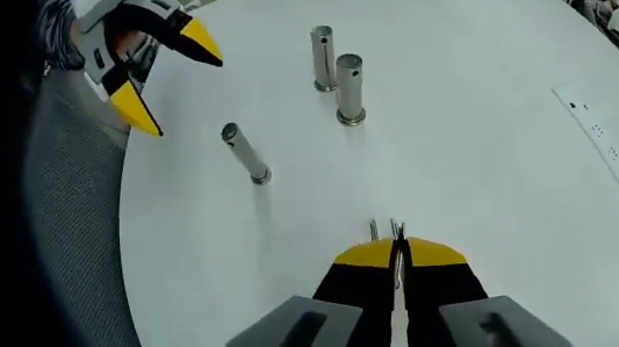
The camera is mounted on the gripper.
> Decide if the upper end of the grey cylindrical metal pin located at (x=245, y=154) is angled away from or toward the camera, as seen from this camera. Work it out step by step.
Ends: upper (x=225, y=125); lower (x=267, y=181)
Axis, lower to upper (right, down, forward): x=-0.20, y=-0.43, z=-0.88
Result: Toward the camera.
